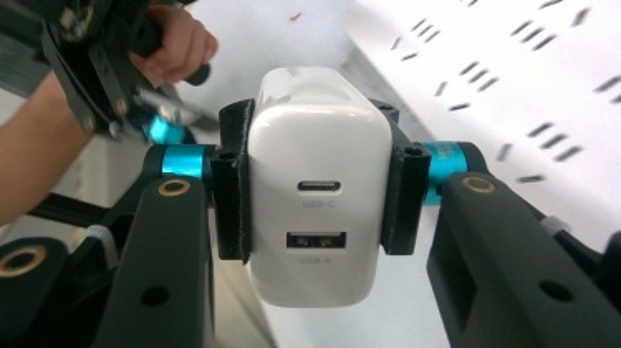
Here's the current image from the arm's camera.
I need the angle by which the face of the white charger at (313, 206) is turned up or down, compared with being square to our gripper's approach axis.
2° down

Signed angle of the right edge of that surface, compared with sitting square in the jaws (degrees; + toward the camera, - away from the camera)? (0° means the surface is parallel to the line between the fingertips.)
1

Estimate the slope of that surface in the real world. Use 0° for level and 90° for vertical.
60°

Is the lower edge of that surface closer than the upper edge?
No

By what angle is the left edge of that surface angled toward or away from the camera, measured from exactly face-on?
5° toward

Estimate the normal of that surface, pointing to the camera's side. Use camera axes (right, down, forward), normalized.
[0.07, 0.40, -0.91]

